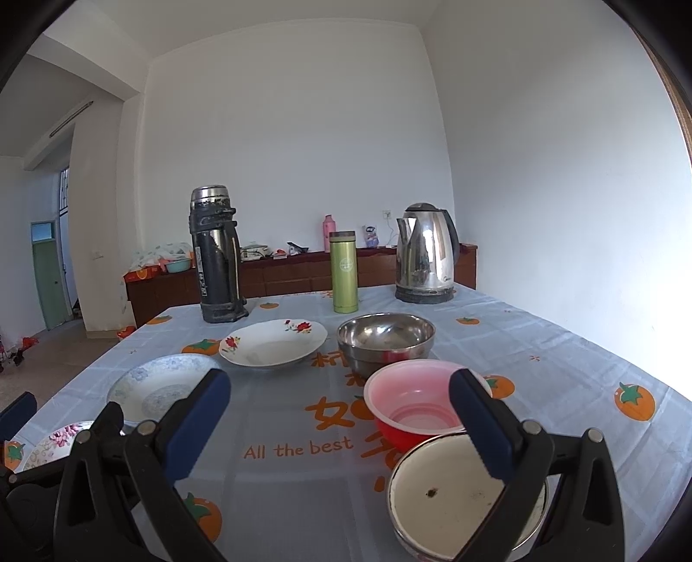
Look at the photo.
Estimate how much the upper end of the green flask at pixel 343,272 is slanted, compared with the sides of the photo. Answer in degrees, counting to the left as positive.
4
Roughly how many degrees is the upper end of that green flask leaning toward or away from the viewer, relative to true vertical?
1° away from the viewer
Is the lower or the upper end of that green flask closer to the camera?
The upper end
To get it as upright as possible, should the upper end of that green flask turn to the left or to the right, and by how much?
0°
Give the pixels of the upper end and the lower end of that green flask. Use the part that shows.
341,231 and 346,314
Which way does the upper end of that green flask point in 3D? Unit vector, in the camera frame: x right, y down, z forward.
x=-0.07, y=-0.98, z=-0.18
